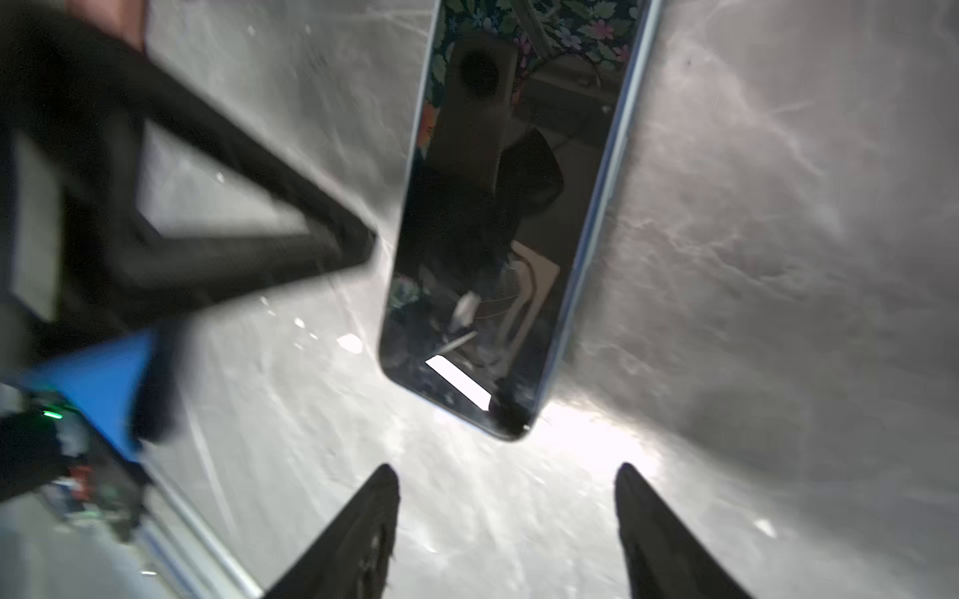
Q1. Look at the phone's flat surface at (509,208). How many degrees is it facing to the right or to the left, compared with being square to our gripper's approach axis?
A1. left by 25 deg

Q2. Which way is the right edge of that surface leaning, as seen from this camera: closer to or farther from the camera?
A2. closer

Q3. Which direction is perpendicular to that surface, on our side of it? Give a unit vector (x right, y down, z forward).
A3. x=-0.44, y=0.14, z=-0.89

